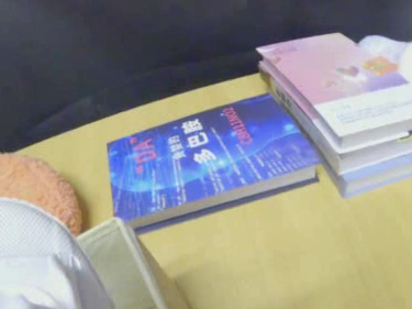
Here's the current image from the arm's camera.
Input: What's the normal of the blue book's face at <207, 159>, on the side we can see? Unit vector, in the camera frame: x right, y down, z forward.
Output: x=-0.20, y=-0.69, z=-0.70
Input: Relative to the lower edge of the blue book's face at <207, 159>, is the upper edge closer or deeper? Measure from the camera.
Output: Deeper.
